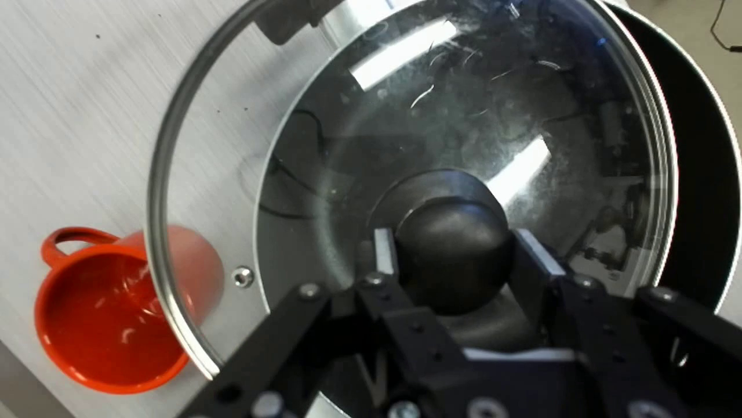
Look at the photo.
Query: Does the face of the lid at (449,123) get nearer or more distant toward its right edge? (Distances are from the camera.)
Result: more distant
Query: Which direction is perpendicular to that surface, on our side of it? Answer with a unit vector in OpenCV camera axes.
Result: x=0.08, y=0.20, z=-0.98
